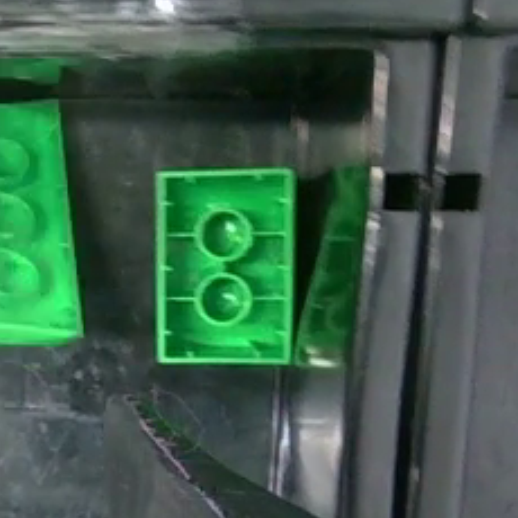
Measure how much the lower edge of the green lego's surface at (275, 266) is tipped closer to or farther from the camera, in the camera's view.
3 deg farther
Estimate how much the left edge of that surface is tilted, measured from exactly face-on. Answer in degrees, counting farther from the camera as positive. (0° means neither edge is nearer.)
-3
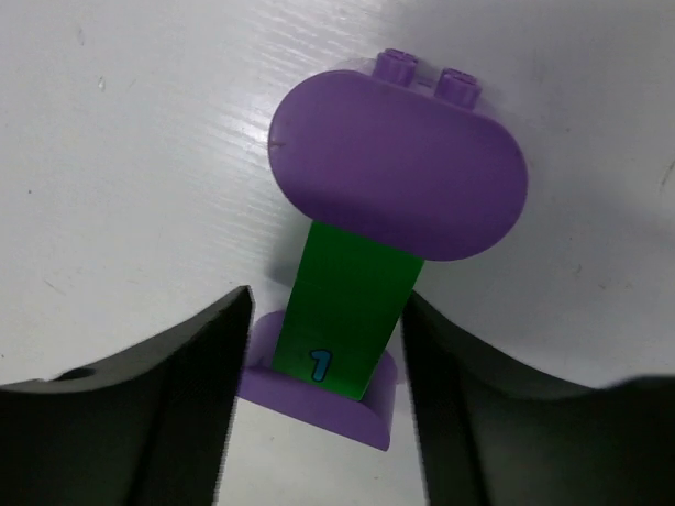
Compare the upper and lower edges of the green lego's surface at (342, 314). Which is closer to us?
upper
